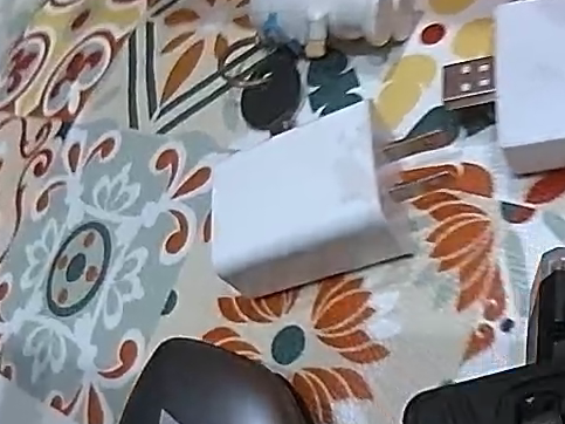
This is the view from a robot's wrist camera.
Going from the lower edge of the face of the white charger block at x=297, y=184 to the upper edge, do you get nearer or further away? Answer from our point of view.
further away
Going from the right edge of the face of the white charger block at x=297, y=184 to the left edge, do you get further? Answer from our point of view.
yes
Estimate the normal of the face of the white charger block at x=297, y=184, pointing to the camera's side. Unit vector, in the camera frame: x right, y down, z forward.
(-0.49, -0.44, -0.75)
